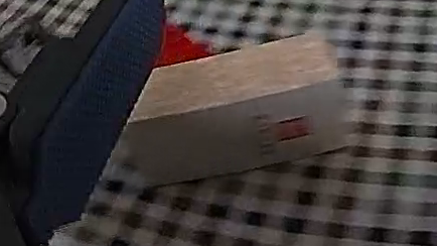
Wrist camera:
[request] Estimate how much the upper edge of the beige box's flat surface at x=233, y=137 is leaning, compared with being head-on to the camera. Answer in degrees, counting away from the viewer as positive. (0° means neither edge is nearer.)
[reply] -47
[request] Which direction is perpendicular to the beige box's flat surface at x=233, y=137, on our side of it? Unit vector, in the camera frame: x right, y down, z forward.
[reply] [0.09, 0.71, -0.70]
